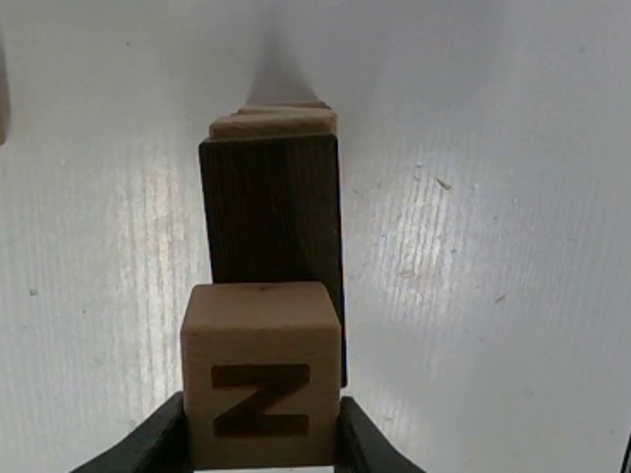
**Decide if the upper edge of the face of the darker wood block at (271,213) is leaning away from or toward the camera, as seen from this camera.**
Toward

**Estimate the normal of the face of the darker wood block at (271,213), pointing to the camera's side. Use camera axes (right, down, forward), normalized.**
x=0.05, y=0.21, z=-0.98

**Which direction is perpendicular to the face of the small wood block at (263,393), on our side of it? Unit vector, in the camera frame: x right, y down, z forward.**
x=0.04, y=0.20, z=-0.98

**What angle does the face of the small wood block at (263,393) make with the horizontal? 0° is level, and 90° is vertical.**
2 degrees

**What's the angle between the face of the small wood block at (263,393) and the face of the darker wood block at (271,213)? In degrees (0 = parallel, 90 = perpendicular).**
1 degree

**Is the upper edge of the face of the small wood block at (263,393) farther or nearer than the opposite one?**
Nearer

